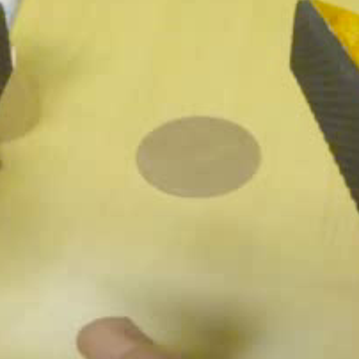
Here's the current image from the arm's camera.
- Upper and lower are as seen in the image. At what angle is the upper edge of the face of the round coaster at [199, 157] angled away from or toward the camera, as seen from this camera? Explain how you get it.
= Normal (right, down, forward): [-0.01, -0.38, -0.93]
Result: Away by 25°
